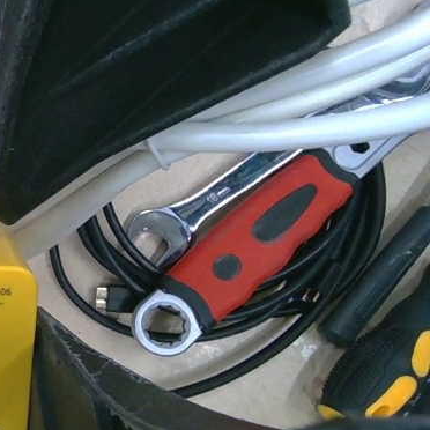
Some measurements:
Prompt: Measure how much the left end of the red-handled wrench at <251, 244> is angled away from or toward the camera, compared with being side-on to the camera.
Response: Toward the camera by 24 degrees.

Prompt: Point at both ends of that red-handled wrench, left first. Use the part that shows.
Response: <142, 344> and <385, 121>

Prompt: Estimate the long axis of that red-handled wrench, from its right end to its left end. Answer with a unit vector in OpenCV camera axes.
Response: x=-0.64, y=0.67, z=-0.38

